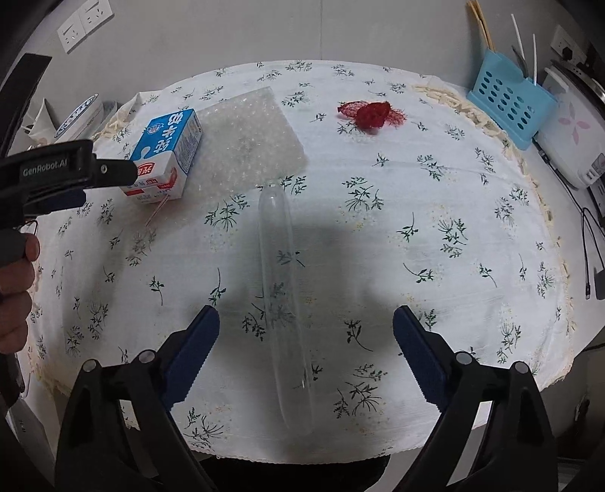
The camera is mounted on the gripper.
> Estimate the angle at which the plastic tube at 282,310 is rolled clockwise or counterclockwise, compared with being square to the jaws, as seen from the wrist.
counterclockwise by 10 degrees
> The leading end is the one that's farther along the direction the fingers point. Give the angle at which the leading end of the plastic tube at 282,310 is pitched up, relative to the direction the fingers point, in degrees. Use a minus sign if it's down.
52
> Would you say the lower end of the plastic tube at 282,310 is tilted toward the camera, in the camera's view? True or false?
true
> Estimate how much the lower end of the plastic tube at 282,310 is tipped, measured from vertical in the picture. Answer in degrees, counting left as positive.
-6
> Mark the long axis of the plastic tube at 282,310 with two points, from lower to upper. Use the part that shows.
300,435 and 271,183
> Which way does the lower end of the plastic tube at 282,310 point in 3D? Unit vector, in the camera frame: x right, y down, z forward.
[0.12, 0.91, -0.40]
